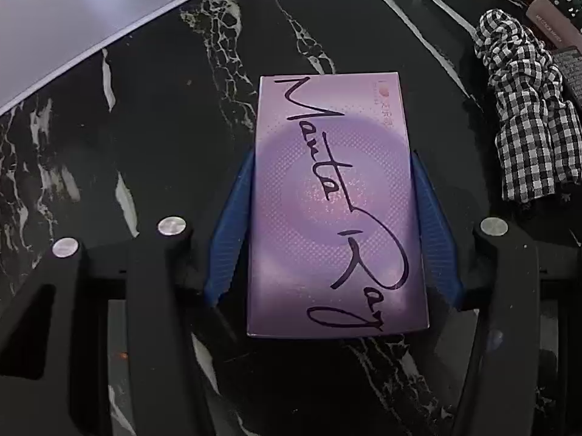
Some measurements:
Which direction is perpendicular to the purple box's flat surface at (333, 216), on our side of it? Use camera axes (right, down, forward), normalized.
[-0.07, -0.21, -0.97]
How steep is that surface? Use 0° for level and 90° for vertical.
3°
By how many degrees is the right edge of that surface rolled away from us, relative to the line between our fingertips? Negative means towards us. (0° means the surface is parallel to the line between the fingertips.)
0
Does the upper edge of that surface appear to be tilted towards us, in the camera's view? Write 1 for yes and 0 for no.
0
